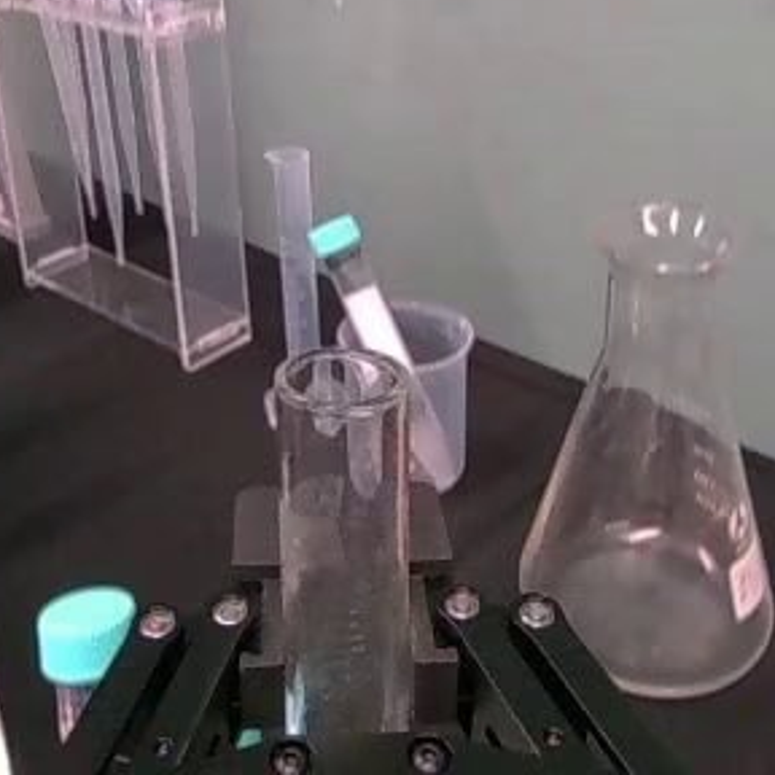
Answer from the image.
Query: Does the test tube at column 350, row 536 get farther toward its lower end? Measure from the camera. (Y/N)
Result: Y
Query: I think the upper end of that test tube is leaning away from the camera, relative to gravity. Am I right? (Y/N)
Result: Y
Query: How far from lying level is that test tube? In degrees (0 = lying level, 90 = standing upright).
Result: 71°
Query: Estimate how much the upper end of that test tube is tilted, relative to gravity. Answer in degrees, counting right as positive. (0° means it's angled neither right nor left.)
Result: 4
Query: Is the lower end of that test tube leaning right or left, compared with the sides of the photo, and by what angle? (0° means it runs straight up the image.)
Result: Left by 1°
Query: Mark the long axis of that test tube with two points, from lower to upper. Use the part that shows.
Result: column 347, row 743 and column 352, row 351
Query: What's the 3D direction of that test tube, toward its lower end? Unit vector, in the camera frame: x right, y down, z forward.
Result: x=-0.02, y=0.97, z=0.25
